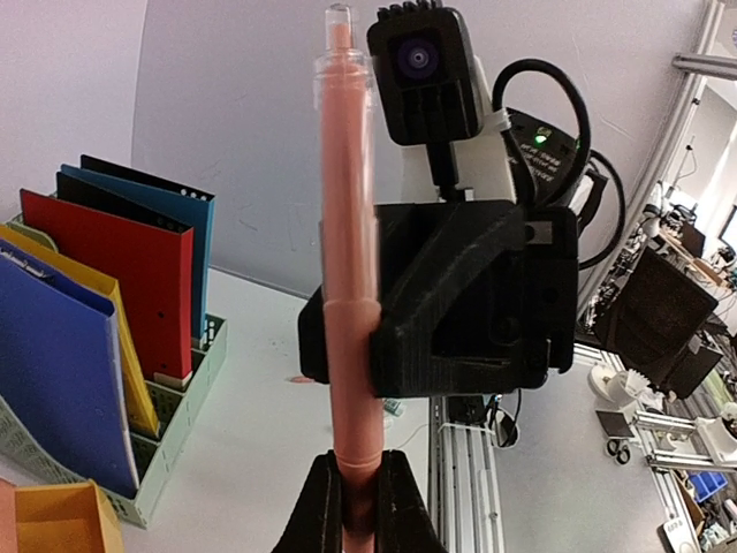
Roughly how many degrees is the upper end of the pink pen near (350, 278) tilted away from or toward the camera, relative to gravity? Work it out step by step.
Ends: upper (340, 4); lower (362, 552)
Axis, lower to upper (right, down, forward): x=-0.03, y=-0.98, z=-0.20
Up: x=0.26, y=-0.81, z=-0.52
Result: away from the camera by 19 deg
